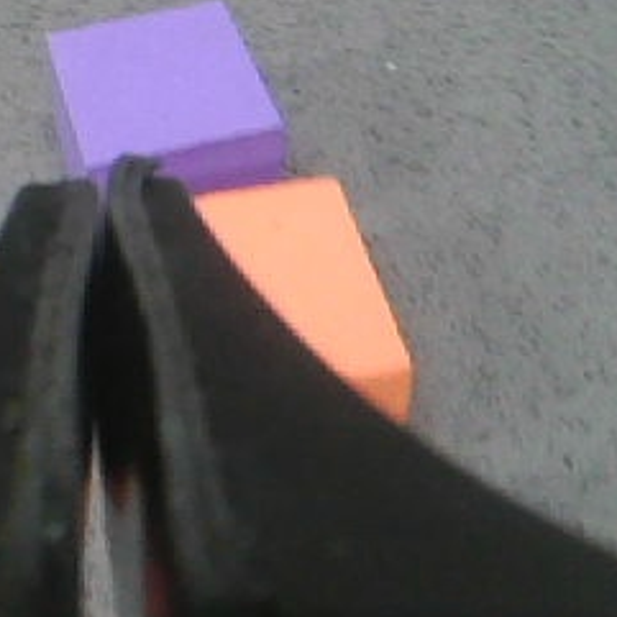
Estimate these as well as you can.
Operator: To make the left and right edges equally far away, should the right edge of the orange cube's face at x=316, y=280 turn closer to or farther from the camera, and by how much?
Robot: turn it closer to the camera by 4°
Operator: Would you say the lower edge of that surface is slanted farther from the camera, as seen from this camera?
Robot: nope
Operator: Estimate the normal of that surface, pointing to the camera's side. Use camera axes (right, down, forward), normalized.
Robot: (0.05, -0.57, -0.82)
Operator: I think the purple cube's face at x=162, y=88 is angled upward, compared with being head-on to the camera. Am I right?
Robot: yep
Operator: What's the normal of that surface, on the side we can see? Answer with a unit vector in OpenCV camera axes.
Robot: (0.03, -0.58, -0.81)
